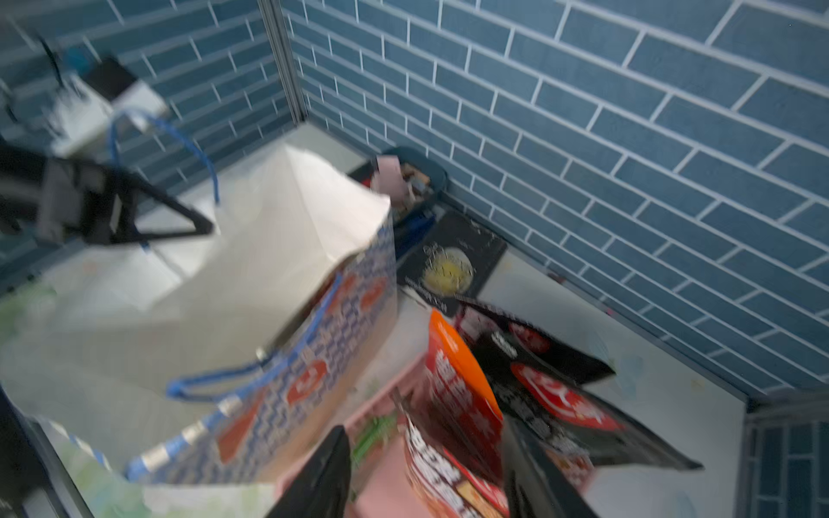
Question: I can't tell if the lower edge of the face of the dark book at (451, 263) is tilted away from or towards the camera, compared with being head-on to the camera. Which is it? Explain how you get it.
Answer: Normal (right, down, forward): [0.07, -0.57, -0.82]
Result: Towards the camera.

